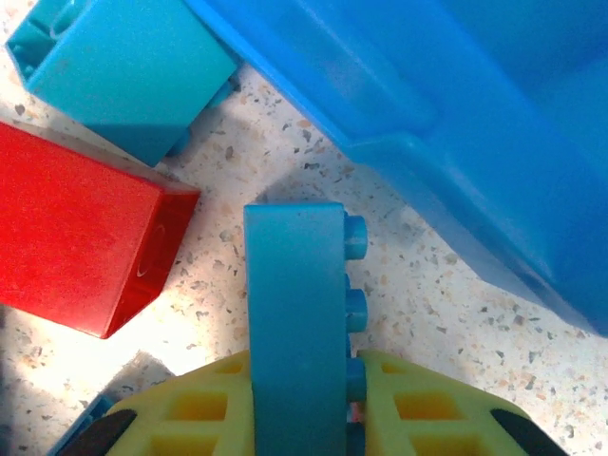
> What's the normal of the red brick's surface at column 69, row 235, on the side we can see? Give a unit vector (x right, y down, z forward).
(0.08, 0.10, -0.99)
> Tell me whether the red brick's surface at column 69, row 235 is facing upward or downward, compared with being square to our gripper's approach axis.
Up.
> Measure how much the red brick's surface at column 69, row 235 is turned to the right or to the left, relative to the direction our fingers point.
Right by 5 degrees.
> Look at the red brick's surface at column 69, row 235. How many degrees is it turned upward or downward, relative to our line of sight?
Down by 8 degrees.
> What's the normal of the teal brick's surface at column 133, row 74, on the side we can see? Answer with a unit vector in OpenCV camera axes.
(0.56, 0.58, -0.59)
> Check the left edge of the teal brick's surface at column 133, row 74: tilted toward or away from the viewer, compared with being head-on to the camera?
Toward.
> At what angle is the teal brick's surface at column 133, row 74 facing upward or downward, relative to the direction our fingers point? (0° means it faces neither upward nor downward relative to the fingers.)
Down by 19 degrees.
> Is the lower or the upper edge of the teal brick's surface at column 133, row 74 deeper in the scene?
Lower.
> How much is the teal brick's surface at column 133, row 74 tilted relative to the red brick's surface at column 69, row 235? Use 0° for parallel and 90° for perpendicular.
47 degrees.
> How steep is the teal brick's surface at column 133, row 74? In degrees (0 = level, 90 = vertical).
47 degrees.
